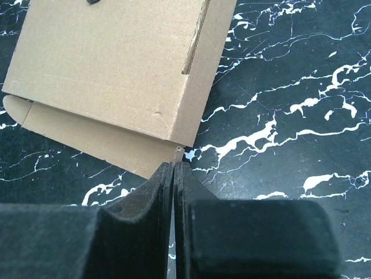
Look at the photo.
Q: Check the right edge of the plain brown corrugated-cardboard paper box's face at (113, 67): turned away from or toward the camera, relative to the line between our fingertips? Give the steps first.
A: Normal (right, down, forward): (-0.42, -0.16, -0.89)
Line between the fingertips: (1.00, 0.00, 0.03)
Result: Toward the camera
